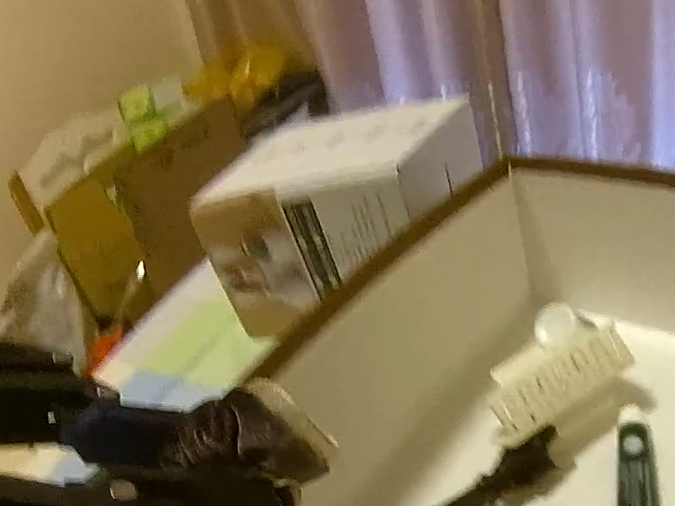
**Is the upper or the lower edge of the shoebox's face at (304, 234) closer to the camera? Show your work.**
Normal (right, down, forward): (-0.44, 0.53, -0.72)
Result: the upper edge

